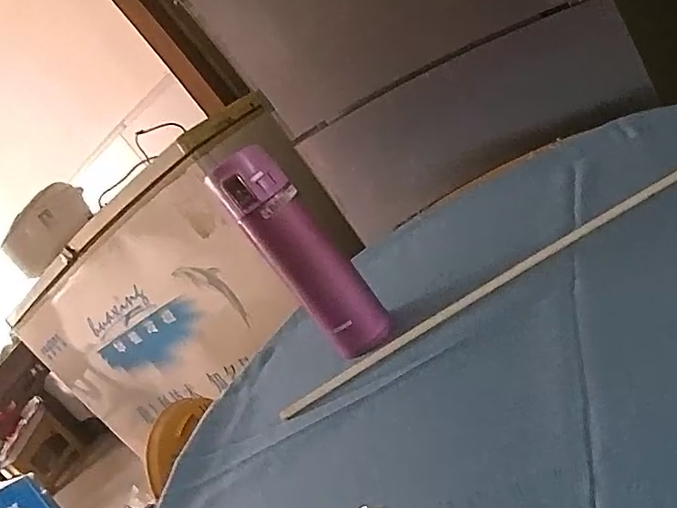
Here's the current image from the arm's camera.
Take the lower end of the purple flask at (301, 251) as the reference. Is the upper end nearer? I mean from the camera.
Yes

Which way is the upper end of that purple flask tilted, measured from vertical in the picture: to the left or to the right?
To the left

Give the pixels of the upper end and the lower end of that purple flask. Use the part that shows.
(231, 154) and (371, 350)

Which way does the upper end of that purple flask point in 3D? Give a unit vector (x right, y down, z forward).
[-0.53, -0.79, -0.31]

